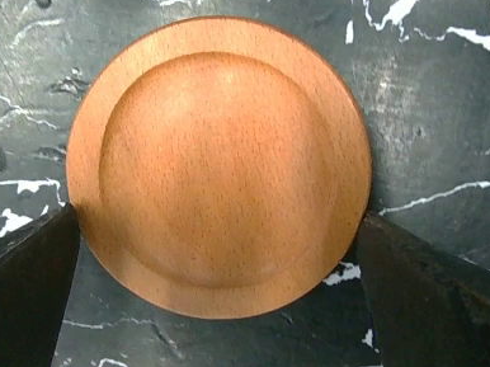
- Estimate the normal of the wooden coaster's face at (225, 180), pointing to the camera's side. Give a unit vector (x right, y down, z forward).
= [-0.04, 0.25, -0.97]
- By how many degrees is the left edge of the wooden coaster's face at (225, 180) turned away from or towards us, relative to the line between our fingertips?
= away by 5 deg
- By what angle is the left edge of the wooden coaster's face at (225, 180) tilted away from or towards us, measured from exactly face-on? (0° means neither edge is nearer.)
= away by 5 deg
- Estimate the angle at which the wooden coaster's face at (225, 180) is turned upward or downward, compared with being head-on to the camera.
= down by 14 deg
